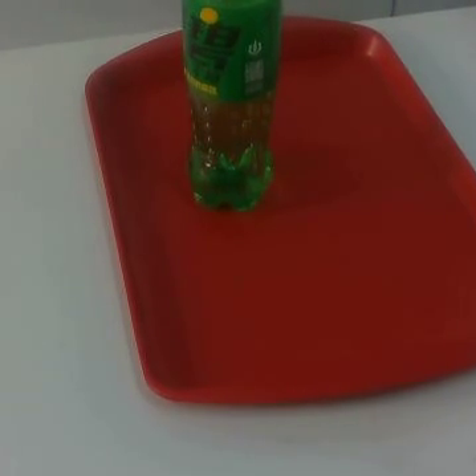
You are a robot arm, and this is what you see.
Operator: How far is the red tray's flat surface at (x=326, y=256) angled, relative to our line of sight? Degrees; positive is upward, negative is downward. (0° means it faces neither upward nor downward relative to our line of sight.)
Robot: 45
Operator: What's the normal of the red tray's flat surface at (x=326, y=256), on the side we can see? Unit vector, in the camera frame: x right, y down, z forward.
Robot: x=0.02, y=-0.72, z=-0.69
